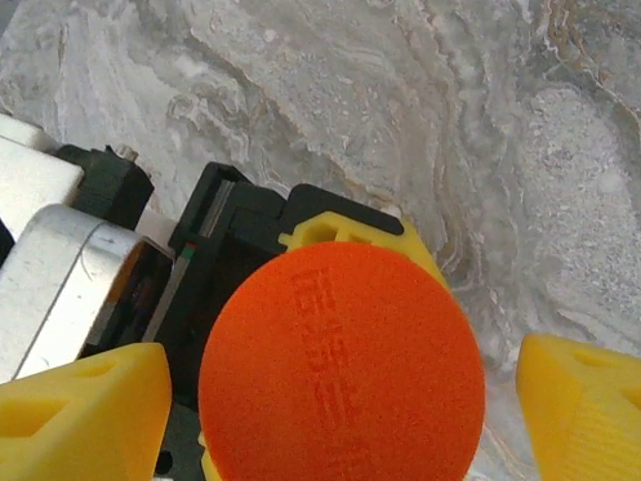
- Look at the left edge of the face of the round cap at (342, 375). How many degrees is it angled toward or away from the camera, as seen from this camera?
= 0 degrees
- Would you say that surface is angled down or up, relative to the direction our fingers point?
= Up
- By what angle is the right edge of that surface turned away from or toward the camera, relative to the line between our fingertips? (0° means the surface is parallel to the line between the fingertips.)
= 0 degrees
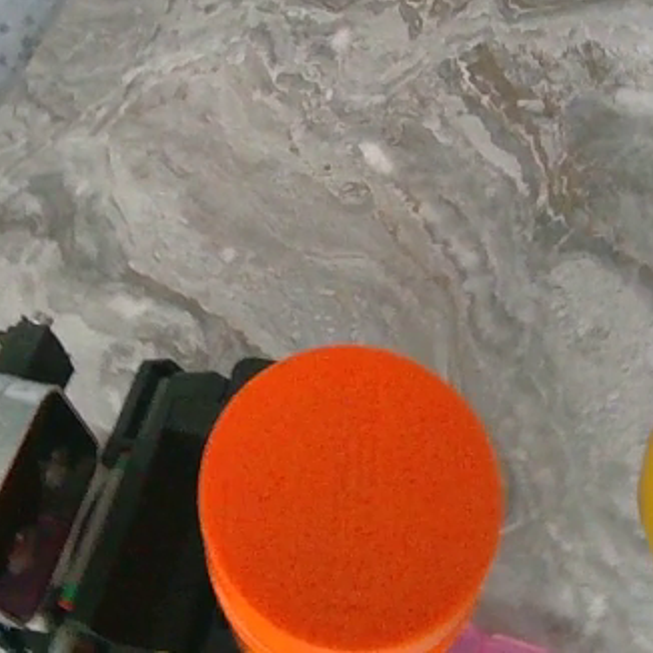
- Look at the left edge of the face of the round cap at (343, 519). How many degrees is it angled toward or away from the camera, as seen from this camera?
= 2 degrees away
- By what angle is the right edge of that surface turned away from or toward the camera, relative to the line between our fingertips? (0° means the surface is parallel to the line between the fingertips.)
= 4 degrees toward
